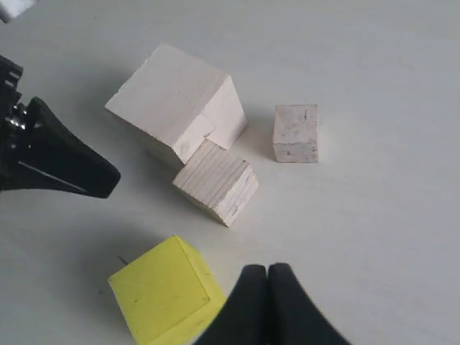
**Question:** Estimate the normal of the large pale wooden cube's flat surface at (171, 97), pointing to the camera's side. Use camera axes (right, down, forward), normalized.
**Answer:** x=-0.22, y=-0.43, z=-0.88

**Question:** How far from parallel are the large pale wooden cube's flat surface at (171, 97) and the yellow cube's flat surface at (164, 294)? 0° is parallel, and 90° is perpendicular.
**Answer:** 1°

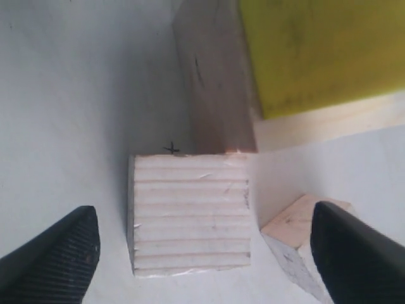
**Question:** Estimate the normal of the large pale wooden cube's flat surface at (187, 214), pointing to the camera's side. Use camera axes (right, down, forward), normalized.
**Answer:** x=0.24, y=-0.04, z=-0.97

